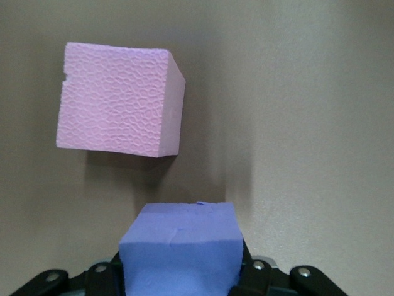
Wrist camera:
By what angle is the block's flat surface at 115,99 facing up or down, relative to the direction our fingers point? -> Up by 8 deg
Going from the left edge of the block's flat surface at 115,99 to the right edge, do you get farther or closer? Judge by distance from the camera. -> Closer
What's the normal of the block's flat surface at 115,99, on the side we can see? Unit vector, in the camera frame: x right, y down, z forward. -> [-0.11, -0.03, -0.99]
